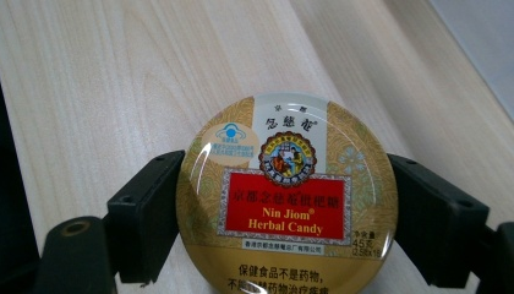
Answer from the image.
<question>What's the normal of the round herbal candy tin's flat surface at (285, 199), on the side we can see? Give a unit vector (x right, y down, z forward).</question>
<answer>[-0.05, -0.18, -0.98]</answer>
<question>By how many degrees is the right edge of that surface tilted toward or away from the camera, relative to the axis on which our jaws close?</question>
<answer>toward the camera by 4°</answer>
